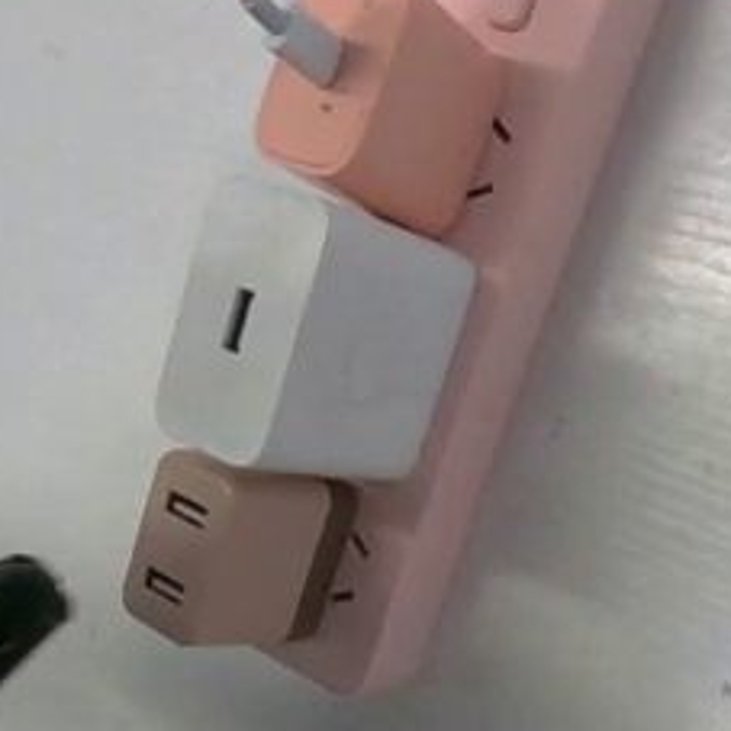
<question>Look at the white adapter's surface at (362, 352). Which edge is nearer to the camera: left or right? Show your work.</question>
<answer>Normal (right, down, forward): (0.75, 0.28, -0.59)
Result: the left edge</answer>
